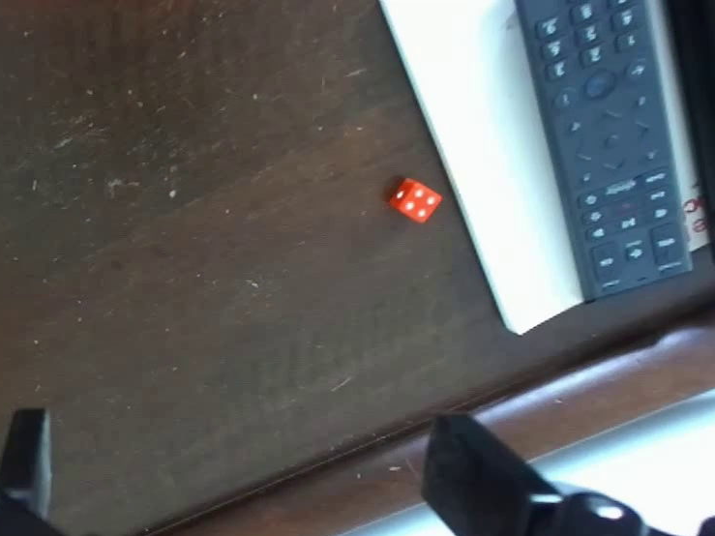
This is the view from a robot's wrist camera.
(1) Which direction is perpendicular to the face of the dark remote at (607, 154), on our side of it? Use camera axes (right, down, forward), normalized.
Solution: [0.09, 0.42, -0.91]
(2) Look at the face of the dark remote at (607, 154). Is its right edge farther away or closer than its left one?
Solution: Farther away.
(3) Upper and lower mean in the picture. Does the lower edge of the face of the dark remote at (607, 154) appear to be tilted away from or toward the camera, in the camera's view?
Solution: Away.
